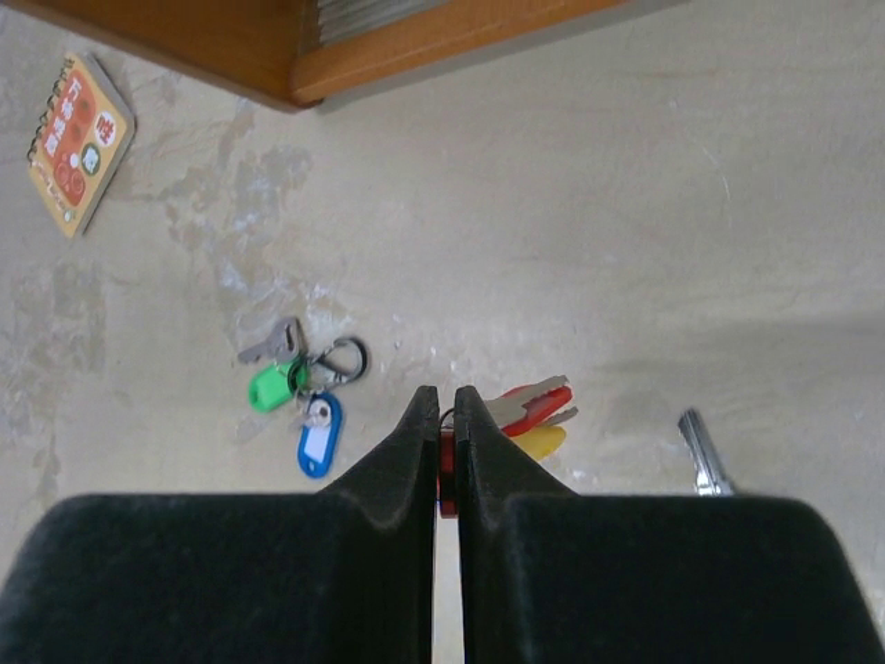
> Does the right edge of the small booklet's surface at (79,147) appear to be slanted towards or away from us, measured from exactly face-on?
Towards.
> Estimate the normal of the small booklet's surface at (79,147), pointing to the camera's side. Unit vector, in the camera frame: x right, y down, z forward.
[-0.48, 0.08, -0.88]
